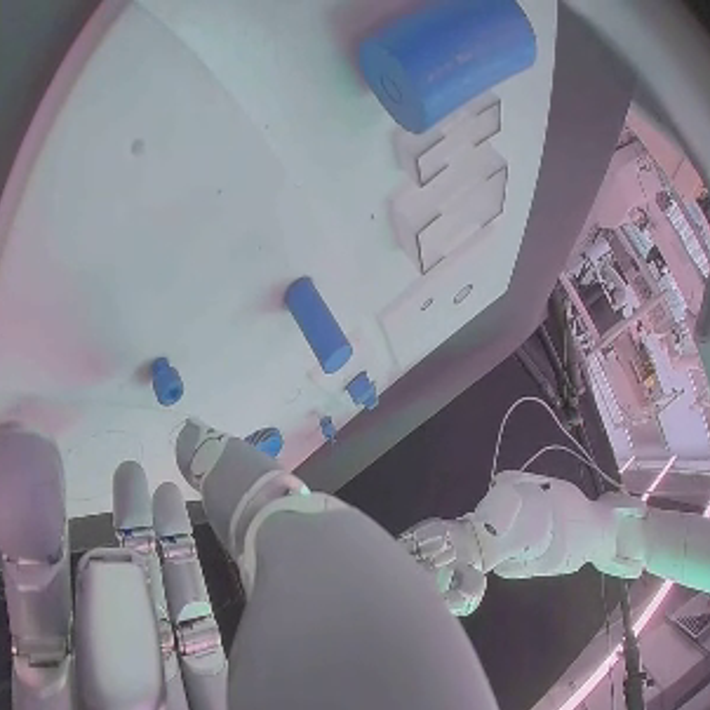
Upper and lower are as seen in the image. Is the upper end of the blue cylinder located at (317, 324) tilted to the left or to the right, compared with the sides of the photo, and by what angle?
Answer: To the left by 31 deg.
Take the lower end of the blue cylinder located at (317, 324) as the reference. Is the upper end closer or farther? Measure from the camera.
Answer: Farther.
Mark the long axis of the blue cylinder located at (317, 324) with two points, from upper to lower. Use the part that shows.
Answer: (292, 283) and (341, 365)
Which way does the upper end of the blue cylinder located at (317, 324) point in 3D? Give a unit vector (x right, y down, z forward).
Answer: [-0.51, -0.72, 0.47]
